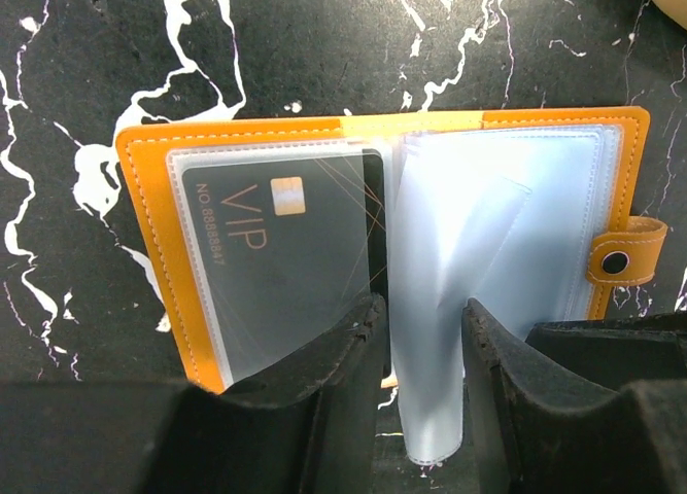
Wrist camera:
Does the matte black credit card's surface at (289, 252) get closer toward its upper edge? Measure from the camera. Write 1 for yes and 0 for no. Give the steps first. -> Normal (right, down, forward): x=0.09, y=0.43, z=-0.90
Result: 1
